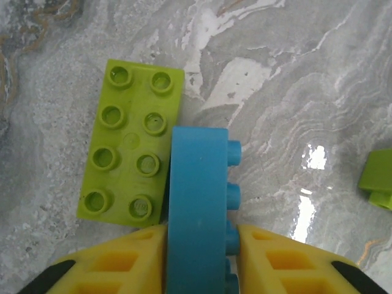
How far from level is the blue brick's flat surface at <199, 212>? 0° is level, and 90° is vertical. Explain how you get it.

Normal (right, down, forward): [0.03, -0.11, -0.99]
Up: [0.02, -0.11, -0.99]
Result: 0 degrees

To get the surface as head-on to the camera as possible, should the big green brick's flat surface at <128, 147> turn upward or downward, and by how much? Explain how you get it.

Normal (right, down, forward): [0.00, -0.09, -1.00]
Result: turn it down by 5 degrees

